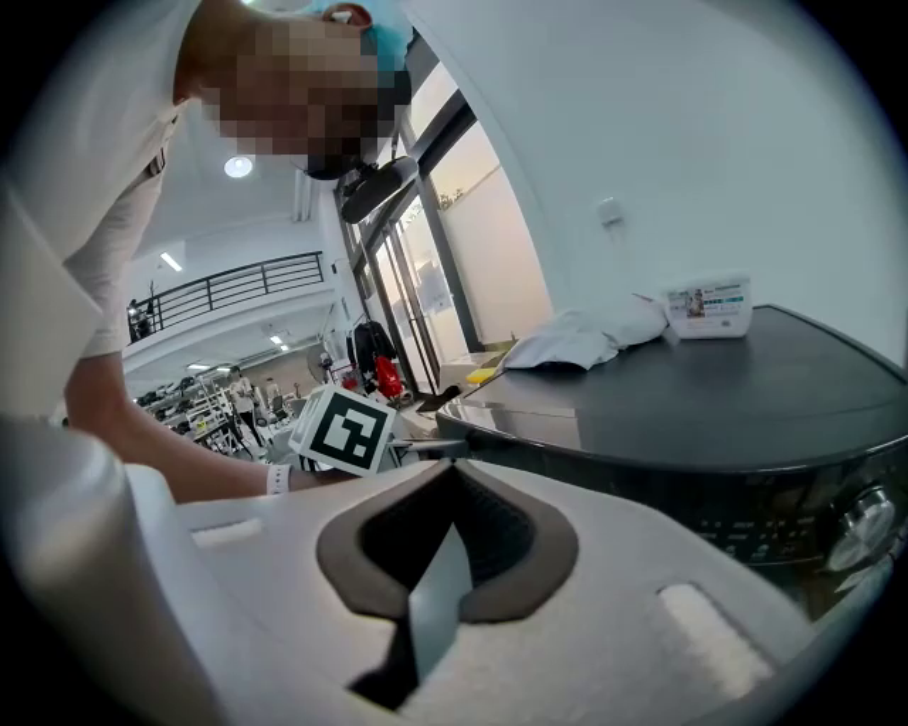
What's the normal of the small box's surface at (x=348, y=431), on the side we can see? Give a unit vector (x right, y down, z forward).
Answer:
(0.54, -0.37, -0.76)
